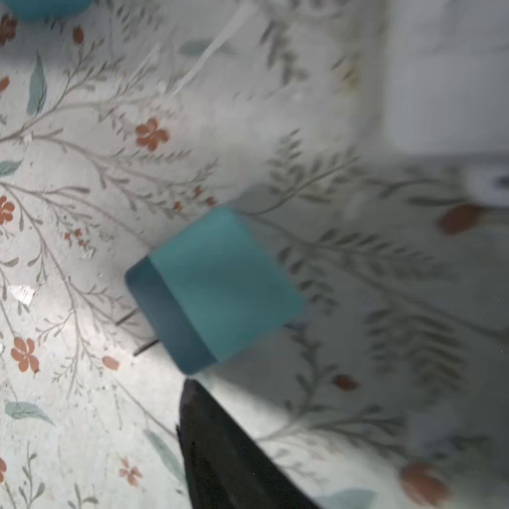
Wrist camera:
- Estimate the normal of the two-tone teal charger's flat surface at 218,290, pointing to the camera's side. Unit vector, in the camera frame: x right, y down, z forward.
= [0.10, 0.04, -0.99]
